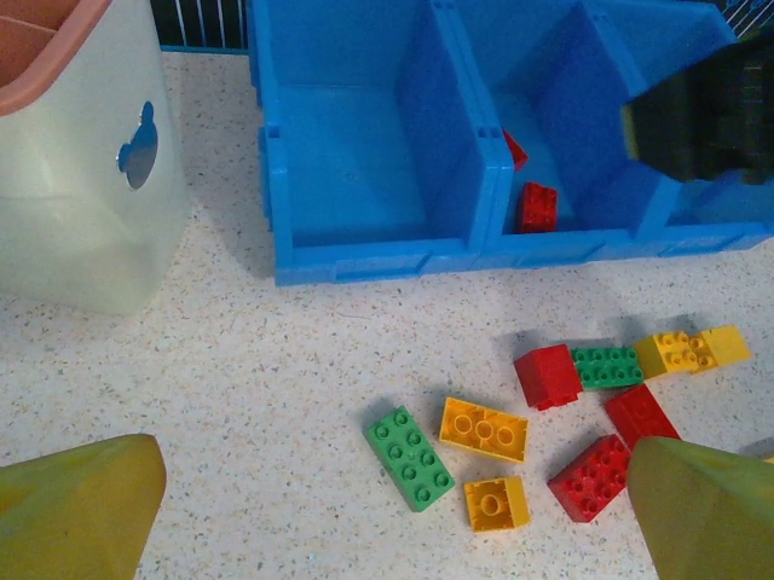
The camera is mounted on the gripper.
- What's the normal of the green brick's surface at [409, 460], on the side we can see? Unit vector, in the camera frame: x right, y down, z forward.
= x=0.17, y=-0.40, z=-0.90
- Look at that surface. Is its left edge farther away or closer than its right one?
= closer
